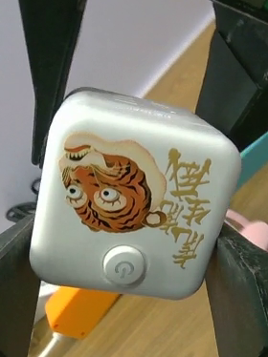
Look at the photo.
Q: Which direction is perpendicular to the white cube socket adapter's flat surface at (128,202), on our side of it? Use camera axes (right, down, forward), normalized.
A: x=0.09, y=0.31, z=-0.95
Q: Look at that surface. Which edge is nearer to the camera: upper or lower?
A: upper
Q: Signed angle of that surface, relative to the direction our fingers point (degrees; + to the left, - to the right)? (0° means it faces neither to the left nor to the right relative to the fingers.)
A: -7
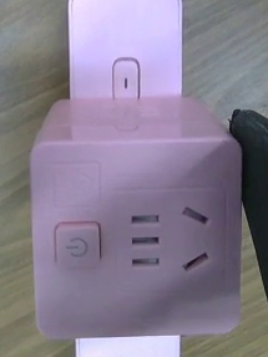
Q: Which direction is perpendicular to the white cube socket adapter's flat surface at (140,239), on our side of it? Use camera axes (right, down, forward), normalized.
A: x=0.09, y=0.33, z=-0.94
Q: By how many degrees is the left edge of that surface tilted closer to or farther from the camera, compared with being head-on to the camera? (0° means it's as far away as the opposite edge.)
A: closer by 6 deg
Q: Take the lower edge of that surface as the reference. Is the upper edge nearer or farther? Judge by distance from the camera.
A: nearer
